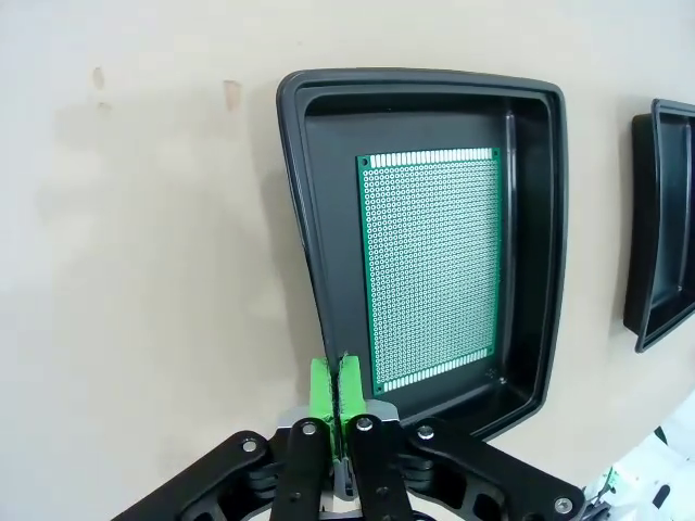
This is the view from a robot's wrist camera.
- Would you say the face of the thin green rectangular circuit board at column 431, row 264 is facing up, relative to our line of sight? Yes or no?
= No
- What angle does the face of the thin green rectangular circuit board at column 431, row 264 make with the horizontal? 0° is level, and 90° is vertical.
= 2 deg
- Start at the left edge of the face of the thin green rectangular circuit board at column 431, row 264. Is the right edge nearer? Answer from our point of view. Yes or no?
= No
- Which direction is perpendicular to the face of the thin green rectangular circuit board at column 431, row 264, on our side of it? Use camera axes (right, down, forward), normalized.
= x=0.33, y=0.25, z=-0.91
